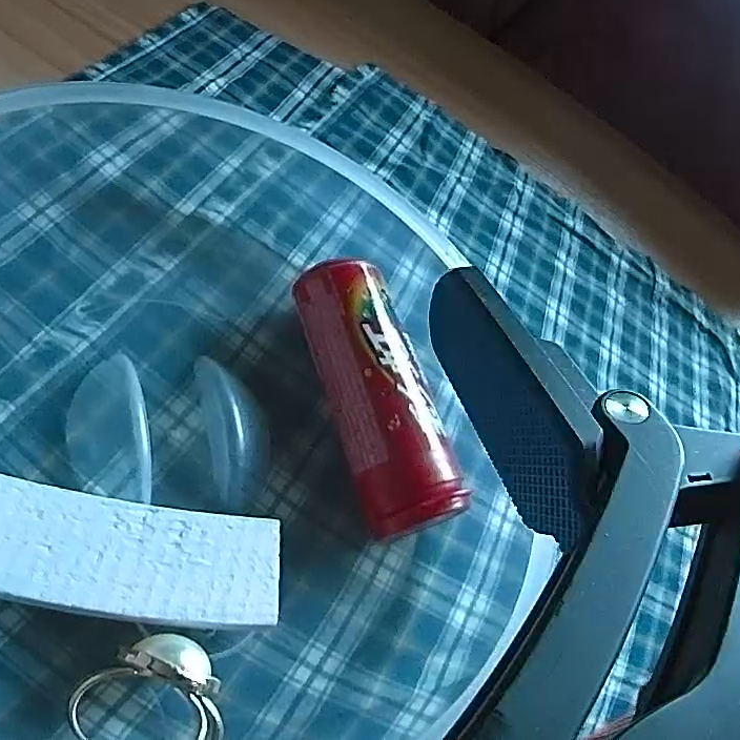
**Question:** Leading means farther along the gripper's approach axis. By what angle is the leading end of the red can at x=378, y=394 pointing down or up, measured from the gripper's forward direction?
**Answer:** 26° up

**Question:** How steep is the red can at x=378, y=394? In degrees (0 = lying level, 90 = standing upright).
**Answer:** 1°

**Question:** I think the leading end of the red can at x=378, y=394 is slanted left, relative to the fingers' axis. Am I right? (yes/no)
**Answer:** Yes

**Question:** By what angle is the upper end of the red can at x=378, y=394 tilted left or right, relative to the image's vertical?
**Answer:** 19° left

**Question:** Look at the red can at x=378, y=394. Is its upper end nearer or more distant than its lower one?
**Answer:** More distant

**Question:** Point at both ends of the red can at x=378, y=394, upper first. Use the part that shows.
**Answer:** x=329, y=259 and x=424, y=529

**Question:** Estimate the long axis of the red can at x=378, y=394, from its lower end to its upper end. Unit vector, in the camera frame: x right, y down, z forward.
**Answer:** x=-0.33, y=-0.89, z=0.31

